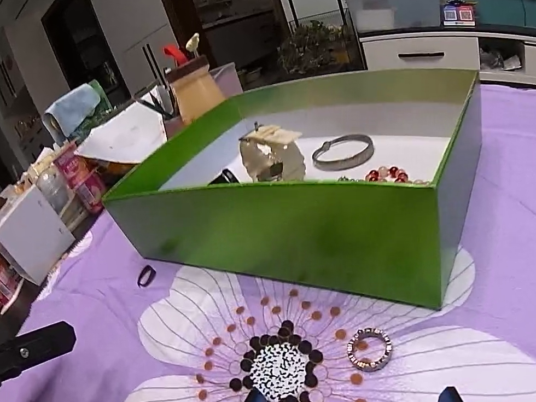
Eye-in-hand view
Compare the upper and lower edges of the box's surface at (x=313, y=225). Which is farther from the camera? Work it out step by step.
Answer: Normal (right, down, forward): (-0.51, 0.60, -0.62)
Result: lower
